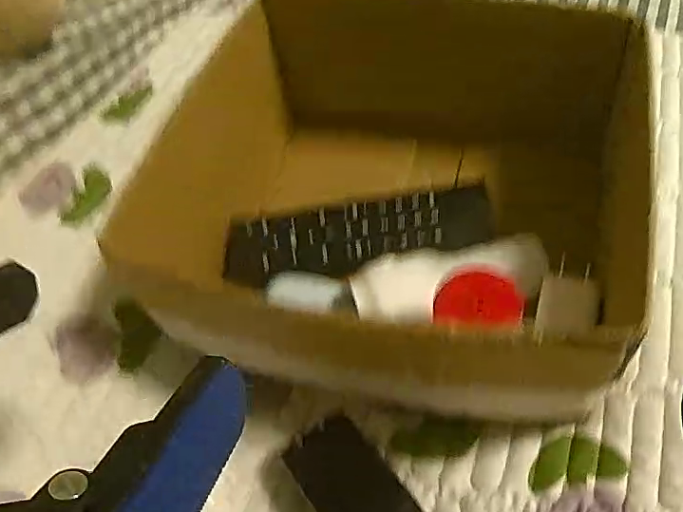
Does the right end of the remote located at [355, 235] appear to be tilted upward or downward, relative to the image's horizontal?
up
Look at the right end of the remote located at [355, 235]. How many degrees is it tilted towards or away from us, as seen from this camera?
towards by 6 degrees
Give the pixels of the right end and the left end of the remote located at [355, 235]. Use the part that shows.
[491, 209] and [219, 261]
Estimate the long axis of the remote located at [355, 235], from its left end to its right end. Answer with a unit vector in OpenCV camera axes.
(0.97, -0.19, -0.13)
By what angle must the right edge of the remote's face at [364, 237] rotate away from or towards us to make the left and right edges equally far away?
turn it away from us by 11 degrees
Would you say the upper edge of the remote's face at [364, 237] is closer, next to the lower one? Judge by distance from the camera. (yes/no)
no
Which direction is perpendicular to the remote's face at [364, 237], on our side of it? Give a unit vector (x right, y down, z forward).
(-0.20, -0.50, -0.84)
